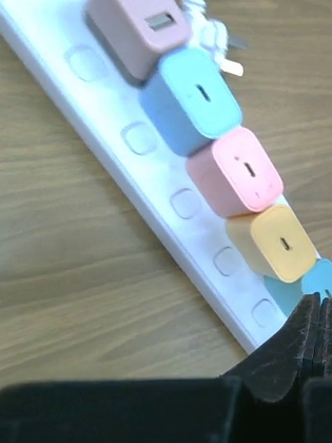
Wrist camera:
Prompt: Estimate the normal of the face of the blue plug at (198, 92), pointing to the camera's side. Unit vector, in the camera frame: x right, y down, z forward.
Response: x=0.26, y=-0.09, z=-0.96

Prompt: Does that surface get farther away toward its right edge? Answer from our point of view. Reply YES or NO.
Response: YES

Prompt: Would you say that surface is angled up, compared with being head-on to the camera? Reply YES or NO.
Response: YES

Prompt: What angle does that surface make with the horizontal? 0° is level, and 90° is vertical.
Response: 1°

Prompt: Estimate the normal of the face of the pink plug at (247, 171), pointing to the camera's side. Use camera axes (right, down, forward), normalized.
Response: x=0.27, y=-0.09, z=-0.96

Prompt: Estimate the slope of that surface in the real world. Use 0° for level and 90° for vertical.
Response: 1°

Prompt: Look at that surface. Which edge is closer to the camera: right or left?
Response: the left edge

